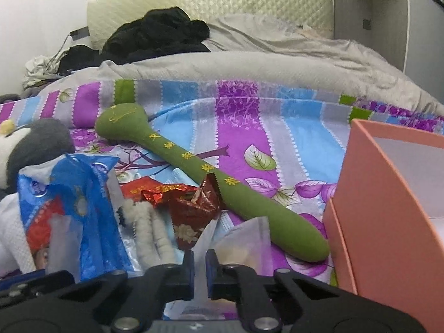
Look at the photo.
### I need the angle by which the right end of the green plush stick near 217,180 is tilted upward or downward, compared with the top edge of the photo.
down by 34°

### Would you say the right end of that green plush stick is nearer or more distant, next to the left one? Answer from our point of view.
nearer

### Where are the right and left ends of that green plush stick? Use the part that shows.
326,257 and 104,108

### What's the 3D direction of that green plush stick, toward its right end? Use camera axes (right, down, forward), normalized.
x=0.70, y=0.43, z=-0.57

